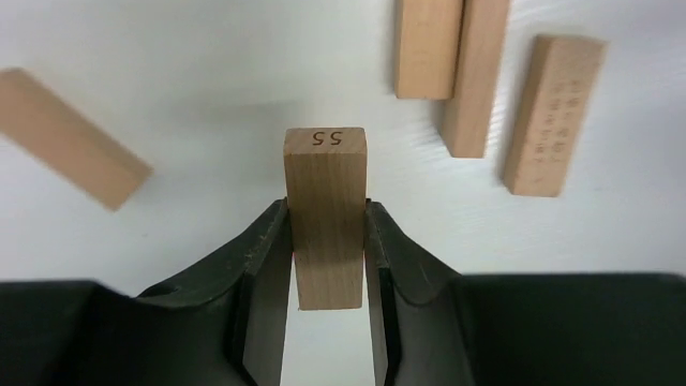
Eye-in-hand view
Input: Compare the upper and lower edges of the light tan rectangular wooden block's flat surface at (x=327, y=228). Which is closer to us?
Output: Upper
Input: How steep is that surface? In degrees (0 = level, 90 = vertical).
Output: 9°
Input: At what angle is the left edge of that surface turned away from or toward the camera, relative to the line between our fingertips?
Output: Away by 1°
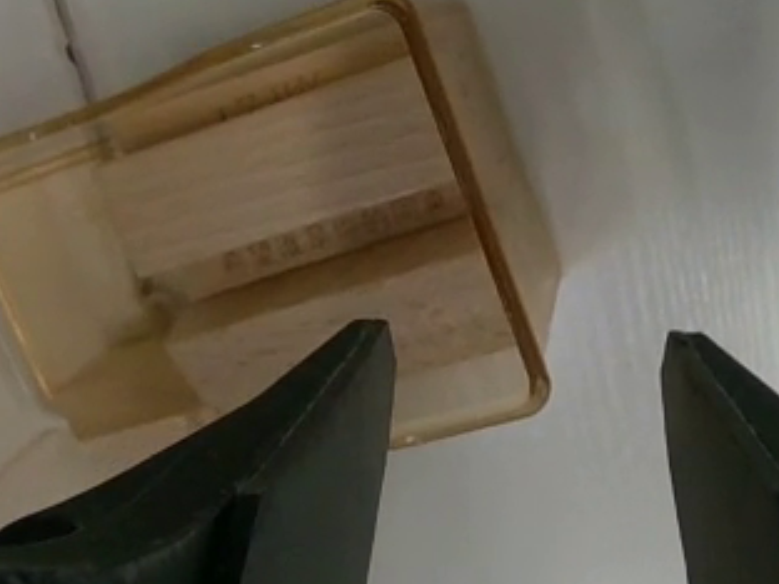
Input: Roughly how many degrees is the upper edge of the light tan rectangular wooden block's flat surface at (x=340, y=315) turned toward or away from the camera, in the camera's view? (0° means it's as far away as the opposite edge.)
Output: Toward by 29°
